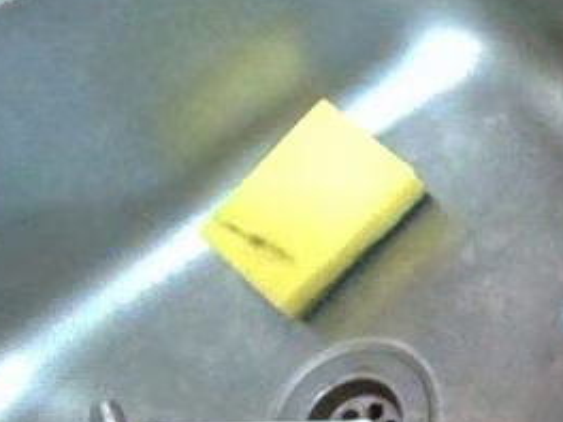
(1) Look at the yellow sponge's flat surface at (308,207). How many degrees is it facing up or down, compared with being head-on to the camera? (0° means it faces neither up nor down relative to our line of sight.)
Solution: up by 22 degrees
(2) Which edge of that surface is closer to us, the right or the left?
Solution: right
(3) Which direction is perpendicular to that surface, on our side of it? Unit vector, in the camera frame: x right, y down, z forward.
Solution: [-0.51, -0.32, -0.80]
